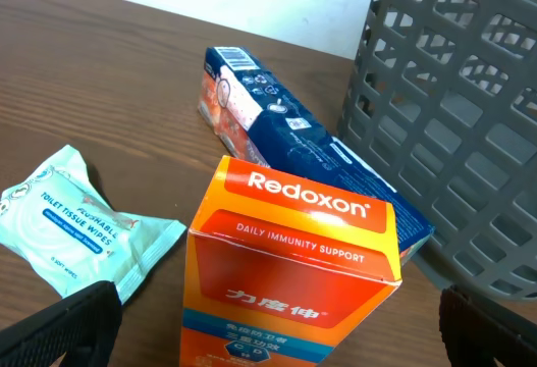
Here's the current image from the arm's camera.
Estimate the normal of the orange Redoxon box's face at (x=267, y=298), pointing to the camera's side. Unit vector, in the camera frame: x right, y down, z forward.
[-0.17, 0.67, -0.72]
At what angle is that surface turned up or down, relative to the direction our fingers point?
17 degrees down
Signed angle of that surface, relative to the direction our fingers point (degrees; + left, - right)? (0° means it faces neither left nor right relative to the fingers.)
9
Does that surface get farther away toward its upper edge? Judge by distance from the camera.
no
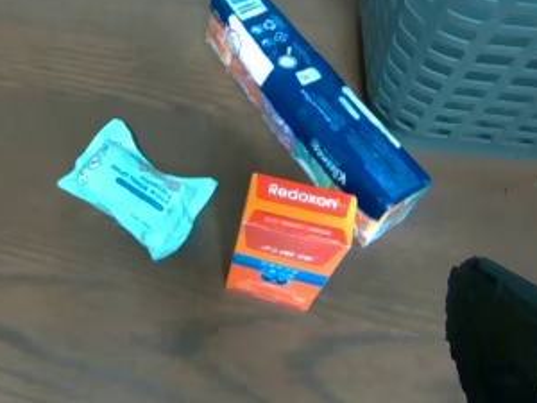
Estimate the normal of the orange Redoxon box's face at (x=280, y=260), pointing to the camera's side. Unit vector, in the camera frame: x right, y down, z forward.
[-0.20, 0.87, -0.45]
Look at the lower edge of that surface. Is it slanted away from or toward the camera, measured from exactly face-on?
away from the camera
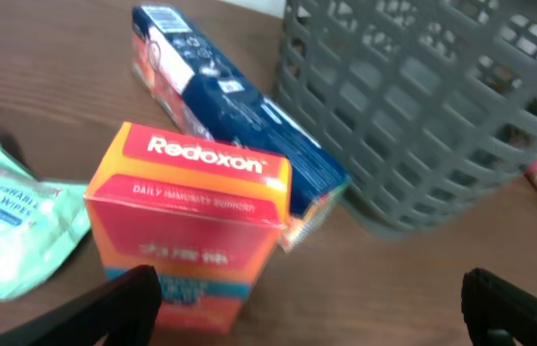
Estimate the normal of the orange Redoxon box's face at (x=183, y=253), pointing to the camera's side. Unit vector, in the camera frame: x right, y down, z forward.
[-0.06, 0.75, -0.66]
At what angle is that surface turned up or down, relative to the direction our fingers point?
22 degrees down
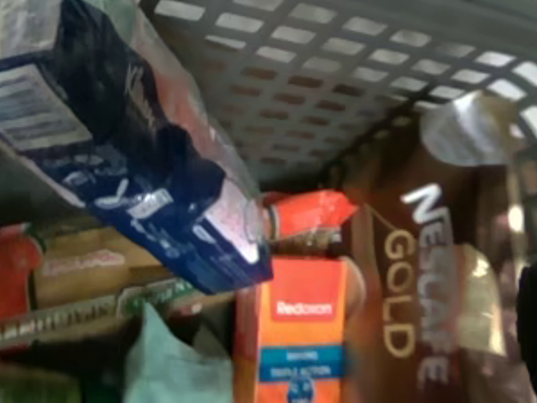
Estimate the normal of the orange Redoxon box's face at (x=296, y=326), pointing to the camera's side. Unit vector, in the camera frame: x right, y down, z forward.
[0.41, 0.00, -0.91]
